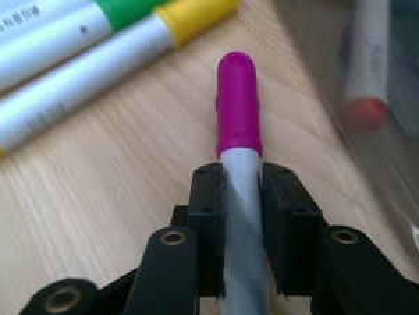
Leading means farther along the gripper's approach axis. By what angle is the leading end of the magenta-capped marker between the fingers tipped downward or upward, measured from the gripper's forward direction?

up by 52 deg

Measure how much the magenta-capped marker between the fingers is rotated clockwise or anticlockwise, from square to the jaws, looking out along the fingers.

anticlockwise by 3 deg

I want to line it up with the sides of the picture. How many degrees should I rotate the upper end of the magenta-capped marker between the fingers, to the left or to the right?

turn it right by 4 deg

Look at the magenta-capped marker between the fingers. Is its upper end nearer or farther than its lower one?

farther

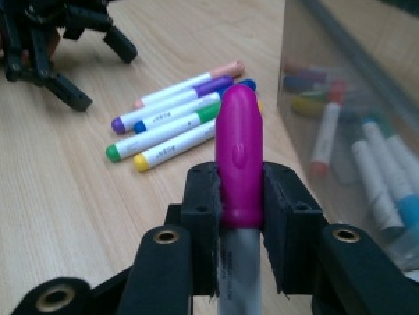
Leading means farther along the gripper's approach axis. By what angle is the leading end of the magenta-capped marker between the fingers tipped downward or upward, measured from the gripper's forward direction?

up by 59 deg

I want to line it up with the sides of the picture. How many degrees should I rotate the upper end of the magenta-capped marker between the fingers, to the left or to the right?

turn it right by 1 deg

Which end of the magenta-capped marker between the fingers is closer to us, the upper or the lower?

lower

